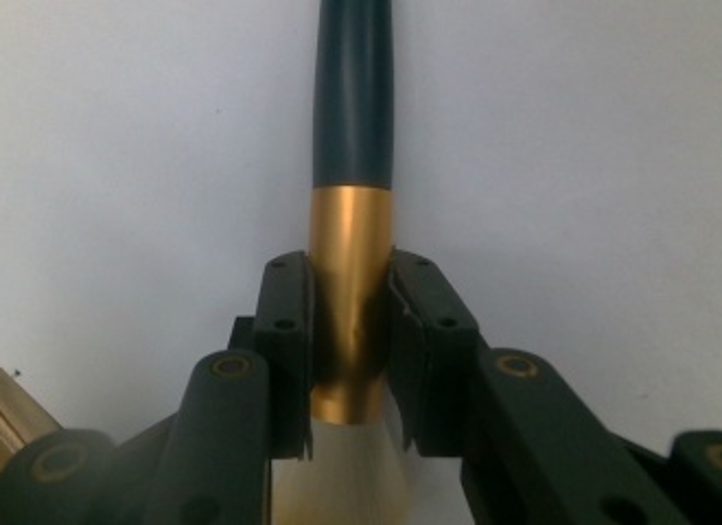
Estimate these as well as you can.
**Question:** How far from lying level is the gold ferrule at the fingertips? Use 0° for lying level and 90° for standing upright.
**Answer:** 3 degrees

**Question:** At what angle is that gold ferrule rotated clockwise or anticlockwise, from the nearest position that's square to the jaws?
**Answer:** 1 degree anticlockwise

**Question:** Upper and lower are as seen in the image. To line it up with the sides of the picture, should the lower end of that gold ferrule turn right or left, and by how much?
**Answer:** 0 degrees

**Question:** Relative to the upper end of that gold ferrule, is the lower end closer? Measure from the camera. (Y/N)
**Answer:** N

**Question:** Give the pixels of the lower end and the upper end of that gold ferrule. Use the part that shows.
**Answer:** 349,422 and 350,186

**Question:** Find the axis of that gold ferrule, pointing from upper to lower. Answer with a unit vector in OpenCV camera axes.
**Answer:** [-0.01, 0.99, 0.12]

